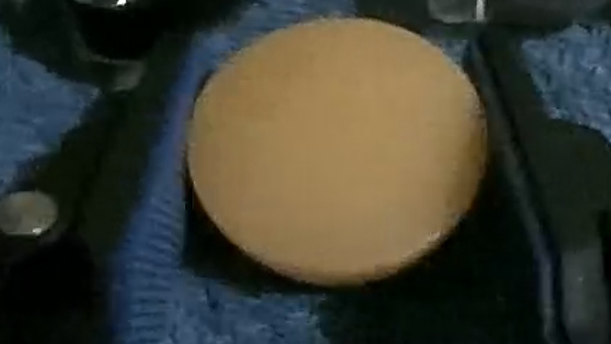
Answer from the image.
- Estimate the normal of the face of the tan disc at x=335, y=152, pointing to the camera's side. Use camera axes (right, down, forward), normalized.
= x=-0.09, y=-0.38, z=-0.92
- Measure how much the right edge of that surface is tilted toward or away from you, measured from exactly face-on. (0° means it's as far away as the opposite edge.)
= toward me by 4°
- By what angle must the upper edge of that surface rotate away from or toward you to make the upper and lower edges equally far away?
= turn it toward me by 24°
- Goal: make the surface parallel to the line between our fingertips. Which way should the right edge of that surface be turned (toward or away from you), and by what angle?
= turn it away from me by 4°
